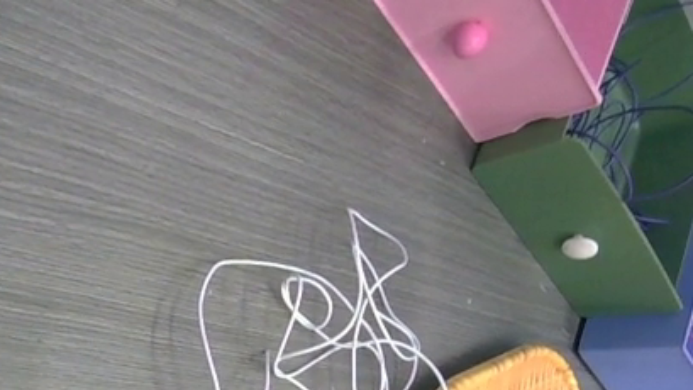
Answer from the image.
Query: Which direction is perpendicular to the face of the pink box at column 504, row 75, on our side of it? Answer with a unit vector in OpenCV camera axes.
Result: x=-0.32, y=0.74, z=-0.59
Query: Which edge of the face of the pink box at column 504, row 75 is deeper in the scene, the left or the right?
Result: Left.
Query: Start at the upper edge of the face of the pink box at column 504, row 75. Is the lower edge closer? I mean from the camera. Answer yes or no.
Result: No.
